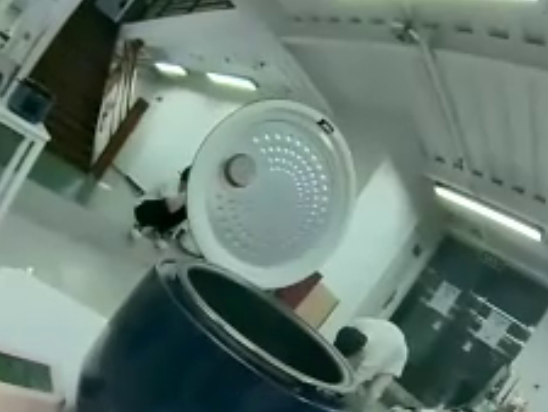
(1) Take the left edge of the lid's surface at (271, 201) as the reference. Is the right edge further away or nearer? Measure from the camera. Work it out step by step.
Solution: Normal (right, down, forward): (0.47, 0.19, -0.86)
Result: further away
